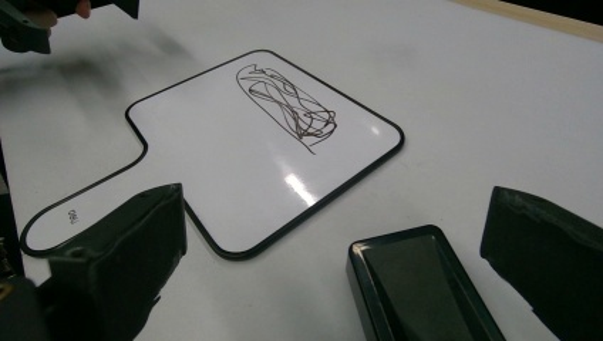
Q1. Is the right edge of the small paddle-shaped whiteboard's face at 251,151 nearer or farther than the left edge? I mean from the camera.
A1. nearer

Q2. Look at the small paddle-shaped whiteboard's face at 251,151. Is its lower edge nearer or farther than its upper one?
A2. nearer

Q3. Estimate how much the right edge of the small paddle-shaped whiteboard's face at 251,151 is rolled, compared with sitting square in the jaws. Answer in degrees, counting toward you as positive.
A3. 6

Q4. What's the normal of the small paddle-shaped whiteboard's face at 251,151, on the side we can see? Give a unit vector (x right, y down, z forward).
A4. [-0.09, -0.66, -0.75]

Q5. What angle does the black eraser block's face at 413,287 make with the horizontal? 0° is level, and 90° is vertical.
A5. 2 degrees

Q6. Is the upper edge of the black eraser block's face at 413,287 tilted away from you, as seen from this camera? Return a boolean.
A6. true

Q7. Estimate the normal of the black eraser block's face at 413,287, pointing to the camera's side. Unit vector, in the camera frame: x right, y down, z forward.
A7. [-0.11, -0.65, -0.75]

